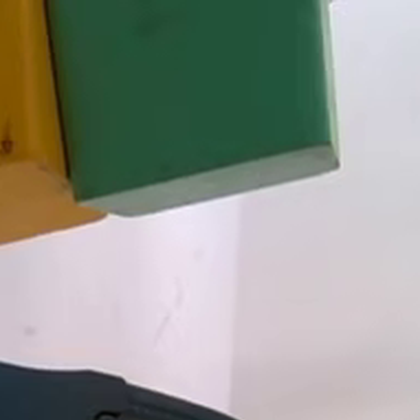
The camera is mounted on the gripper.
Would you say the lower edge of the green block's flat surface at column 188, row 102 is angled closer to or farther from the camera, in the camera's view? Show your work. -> Normal (right, down, forward): x=-0.06, y=-0.14, z=-0.99
Result: closer to the camera
